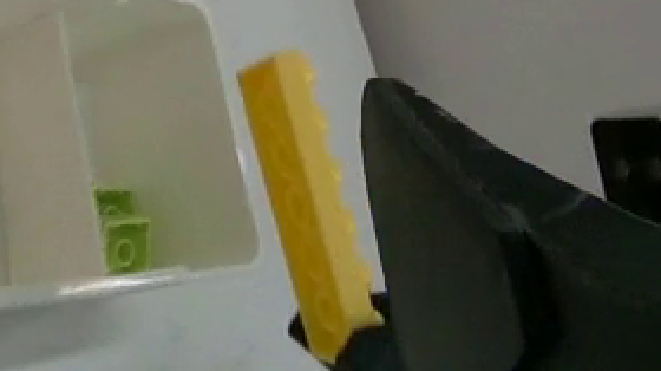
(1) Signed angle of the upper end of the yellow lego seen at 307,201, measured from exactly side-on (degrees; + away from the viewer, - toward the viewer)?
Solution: 4
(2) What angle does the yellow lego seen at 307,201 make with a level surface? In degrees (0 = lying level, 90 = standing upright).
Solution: 0°
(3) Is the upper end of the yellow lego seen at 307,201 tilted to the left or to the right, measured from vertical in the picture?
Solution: to the left
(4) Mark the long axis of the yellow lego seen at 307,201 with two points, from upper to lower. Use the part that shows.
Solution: 266,57 and 350,355
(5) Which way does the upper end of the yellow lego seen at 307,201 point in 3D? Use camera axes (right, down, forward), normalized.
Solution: [-0.27, -0.96, 0.08]
